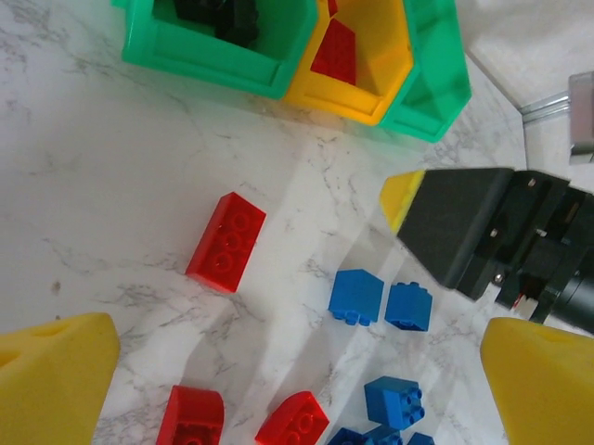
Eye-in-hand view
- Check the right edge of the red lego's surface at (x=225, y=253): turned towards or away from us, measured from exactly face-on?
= away
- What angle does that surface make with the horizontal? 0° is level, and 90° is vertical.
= 1 degree
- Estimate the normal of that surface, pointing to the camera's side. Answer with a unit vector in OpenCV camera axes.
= x=0.63, y=-0.19, z=-0.75
